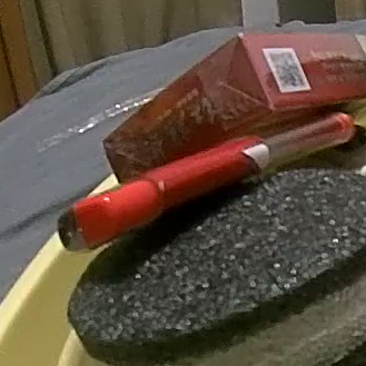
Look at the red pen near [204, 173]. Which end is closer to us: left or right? Left
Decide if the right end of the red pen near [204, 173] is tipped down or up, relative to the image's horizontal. Up
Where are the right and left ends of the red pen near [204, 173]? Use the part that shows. [354, 123] and [60, 239]
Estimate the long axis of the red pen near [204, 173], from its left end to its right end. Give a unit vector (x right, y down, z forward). [0.69, -0.26, 0.67]
